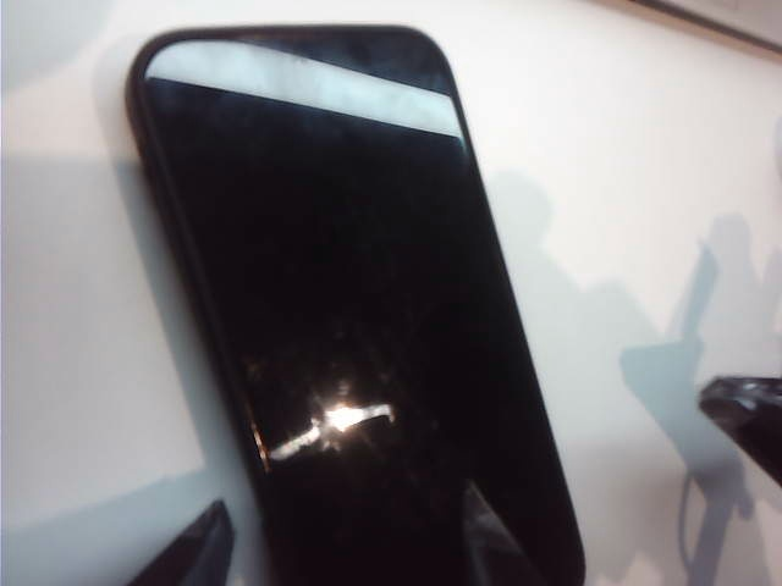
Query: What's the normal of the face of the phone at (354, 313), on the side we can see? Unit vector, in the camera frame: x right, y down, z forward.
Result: [0.57, -0.08, -0.82]
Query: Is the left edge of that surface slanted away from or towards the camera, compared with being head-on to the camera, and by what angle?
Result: towards by 31 deg
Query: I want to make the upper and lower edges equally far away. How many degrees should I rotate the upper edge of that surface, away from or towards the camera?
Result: turn it towards the camera by 4 deg
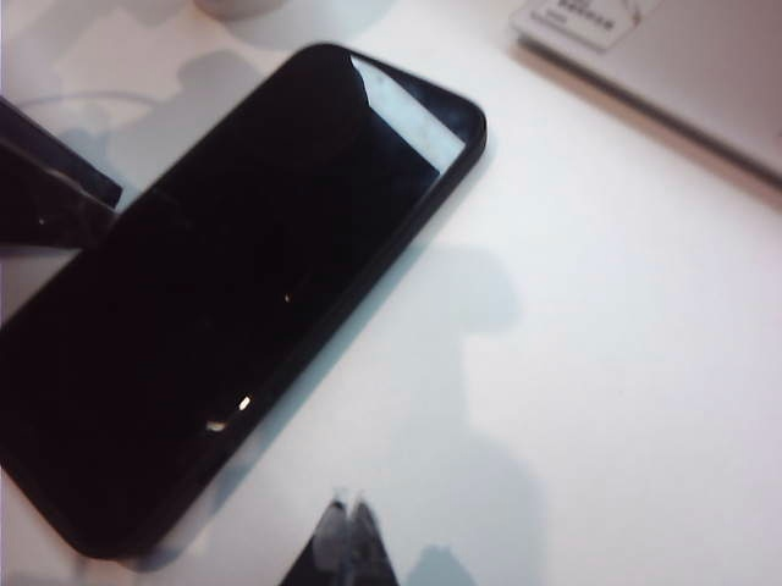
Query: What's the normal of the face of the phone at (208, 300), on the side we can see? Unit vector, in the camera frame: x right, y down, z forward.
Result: [-0.15, -0.45, -0.88]
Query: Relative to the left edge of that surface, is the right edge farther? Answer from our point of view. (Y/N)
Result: N
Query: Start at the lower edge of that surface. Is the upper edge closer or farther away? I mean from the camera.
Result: farther away
